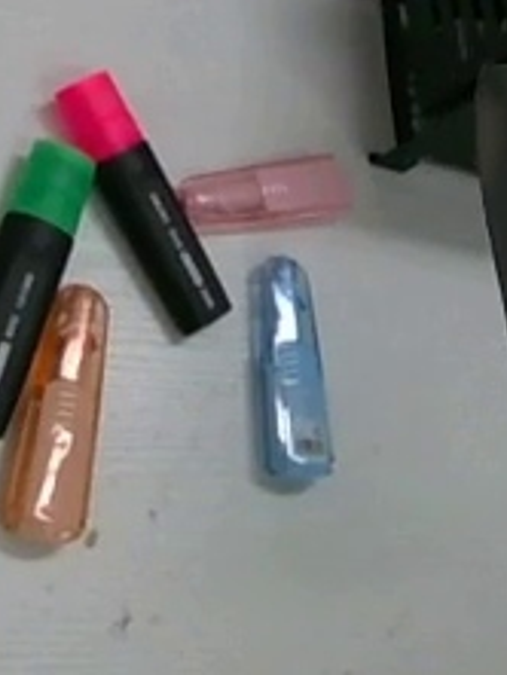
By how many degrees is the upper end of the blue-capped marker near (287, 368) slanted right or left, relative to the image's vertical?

Left by 6 degrees

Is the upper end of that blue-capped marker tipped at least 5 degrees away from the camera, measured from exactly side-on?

Yes

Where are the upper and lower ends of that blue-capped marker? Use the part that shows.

(275, 257) and (300, 484)

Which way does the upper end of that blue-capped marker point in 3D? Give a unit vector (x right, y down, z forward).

(-0.09, -0.93, 0.35)

